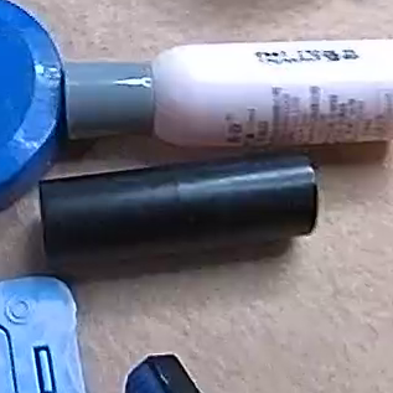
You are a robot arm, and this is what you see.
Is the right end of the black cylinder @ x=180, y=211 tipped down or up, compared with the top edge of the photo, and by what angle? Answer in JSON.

{"direction": "up", "degrees": 6}

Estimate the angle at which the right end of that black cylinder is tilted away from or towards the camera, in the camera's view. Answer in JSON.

{"direction": "away", "degrees": 10}

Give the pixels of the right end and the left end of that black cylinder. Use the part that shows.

x=318, y=197 and x=41, y=224

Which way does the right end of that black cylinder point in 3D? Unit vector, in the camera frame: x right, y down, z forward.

x=0.98, y=-0.09, z=0.19

